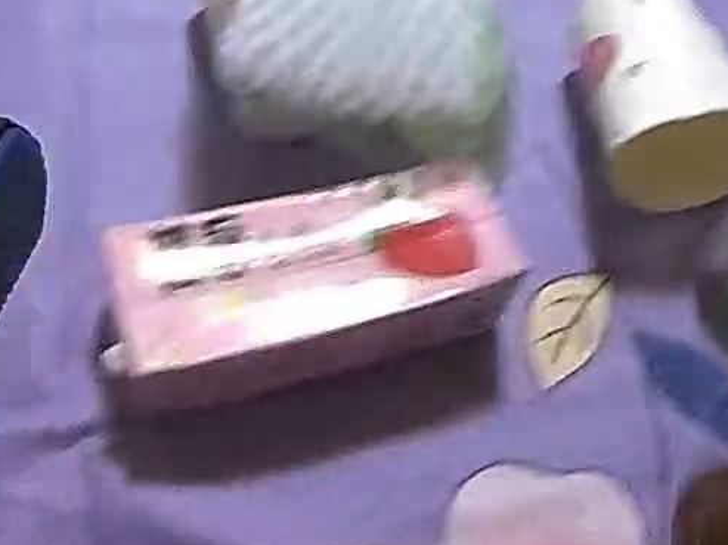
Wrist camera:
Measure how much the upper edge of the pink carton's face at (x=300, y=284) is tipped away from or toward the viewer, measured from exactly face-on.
27 degrees away from the viewer
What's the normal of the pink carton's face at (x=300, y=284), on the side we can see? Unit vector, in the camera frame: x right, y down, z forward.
x=0.14, y=-0.46, z=-0.87
